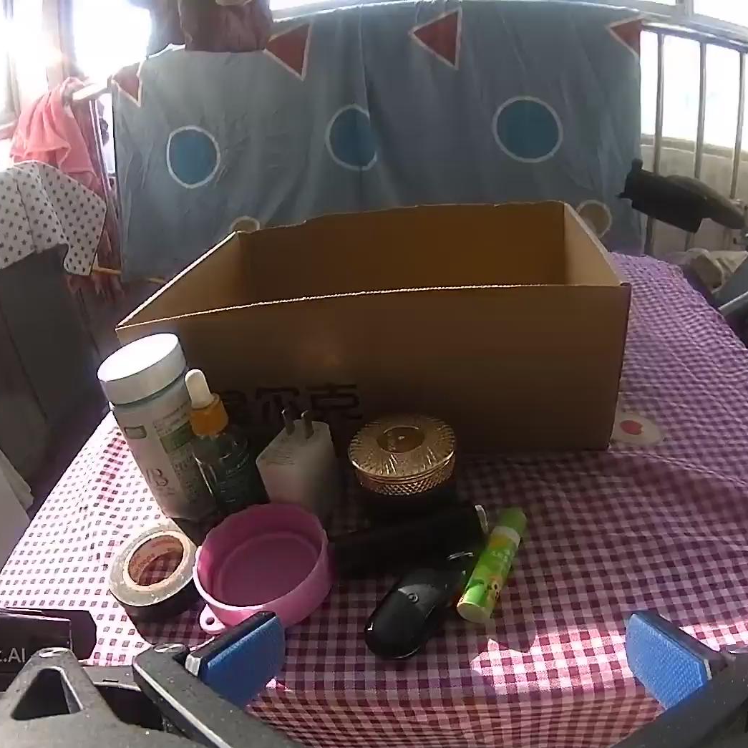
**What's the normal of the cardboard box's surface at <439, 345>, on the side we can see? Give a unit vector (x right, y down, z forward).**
[-0.15, 0.51, -0.85]

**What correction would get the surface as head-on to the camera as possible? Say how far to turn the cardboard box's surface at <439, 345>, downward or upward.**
turn it 28 degrees up

